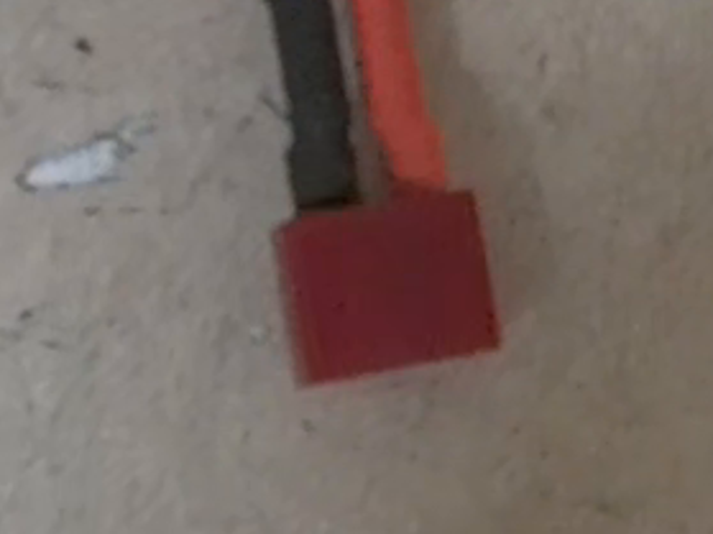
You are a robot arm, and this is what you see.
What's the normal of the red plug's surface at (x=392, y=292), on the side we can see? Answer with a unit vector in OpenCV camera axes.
(0.05, 0.08, -1.00)
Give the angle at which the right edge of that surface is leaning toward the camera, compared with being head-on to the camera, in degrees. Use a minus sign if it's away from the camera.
-4
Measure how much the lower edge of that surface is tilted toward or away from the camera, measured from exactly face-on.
Away by 5 degrees
